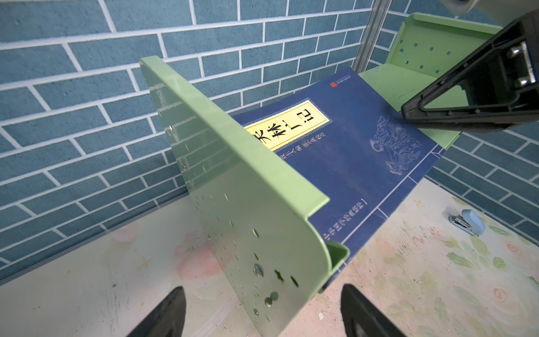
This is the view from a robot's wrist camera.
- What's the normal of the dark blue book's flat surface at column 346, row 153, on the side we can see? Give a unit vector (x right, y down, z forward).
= [0.15, -0.55, -0.83]
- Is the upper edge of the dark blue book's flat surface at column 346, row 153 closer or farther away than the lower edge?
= Farther away
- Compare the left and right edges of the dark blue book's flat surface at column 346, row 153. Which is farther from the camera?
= The right edge
